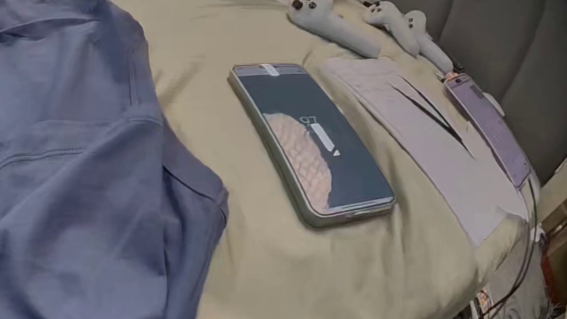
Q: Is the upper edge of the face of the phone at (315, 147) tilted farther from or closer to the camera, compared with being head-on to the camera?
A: Farther
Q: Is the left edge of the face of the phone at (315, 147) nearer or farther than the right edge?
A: Nearer
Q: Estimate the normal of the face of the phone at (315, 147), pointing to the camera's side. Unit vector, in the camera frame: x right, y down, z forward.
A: x=0.28, y=-0.65, z=-0.70
